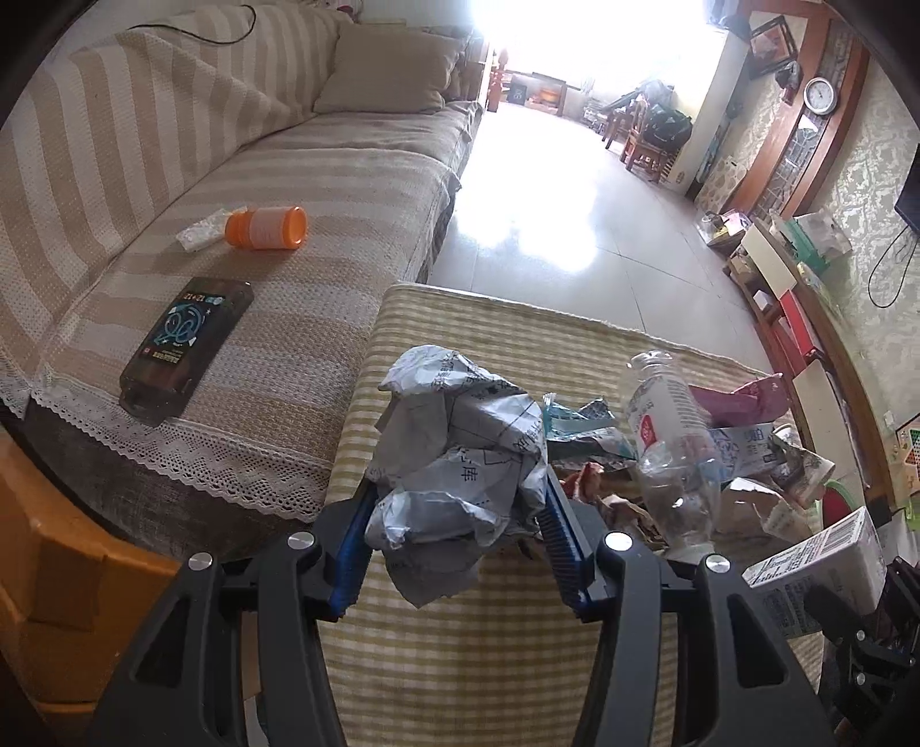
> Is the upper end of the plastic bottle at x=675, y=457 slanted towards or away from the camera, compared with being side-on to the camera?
away
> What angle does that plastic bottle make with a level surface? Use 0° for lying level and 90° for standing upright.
1°
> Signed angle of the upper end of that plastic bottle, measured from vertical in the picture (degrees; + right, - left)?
-13
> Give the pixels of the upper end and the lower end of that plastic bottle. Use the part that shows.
x=644, y=352 and x=693, y=563
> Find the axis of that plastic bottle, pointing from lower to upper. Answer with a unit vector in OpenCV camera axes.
(0.01, -0.81, 0.58)
